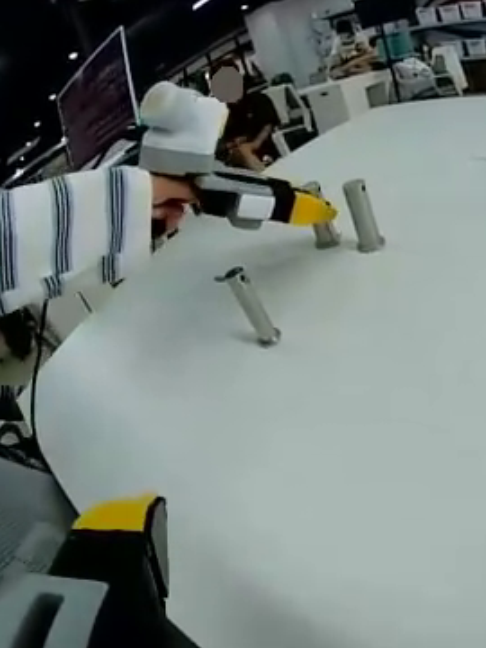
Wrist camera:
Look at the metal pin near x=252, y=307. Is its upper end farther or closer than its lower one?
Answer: closer
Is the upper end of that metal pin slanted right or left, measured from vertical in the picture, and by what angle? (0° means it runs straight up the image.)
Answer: left by 29°
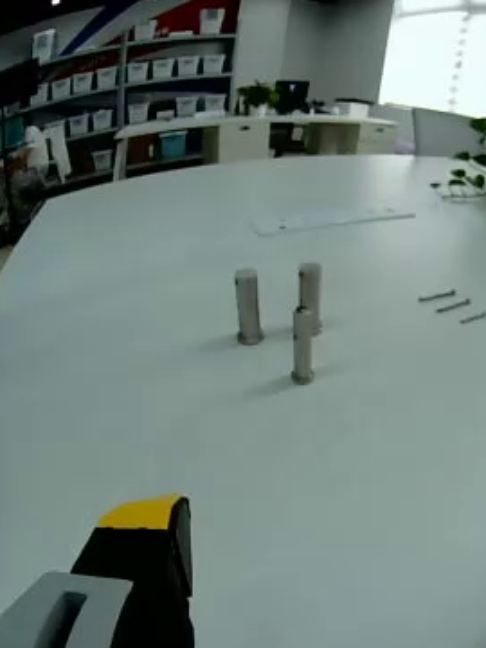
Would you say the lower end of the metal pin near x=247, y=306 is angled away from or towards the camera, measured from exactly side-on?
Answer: away
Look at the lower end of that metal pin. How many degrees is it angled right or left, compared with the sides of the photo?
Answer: right by 5°
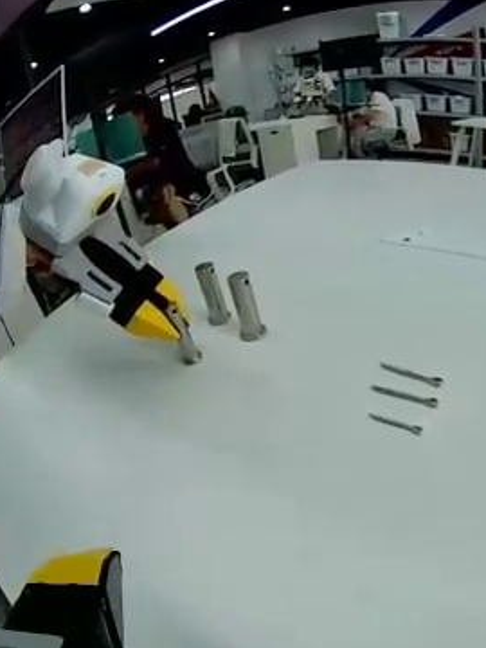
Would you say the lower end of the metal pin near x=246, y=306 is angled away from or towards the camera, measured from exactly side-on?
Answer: away
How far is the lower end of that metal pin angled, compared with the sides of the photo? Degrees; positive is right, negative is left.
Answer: 16
